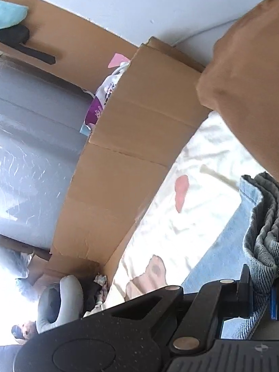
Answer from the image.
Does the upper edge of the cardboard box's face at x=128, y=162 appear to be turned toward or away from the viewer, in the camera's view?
toward the viewer
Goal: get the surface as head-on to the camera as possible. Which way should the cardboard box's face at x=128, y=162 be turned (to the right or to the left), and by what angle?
turn it 4° to the right
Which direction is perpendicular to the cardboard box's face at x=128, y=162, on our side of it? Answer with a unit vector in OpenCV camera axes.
(-0.01, 0.73, -0.69)
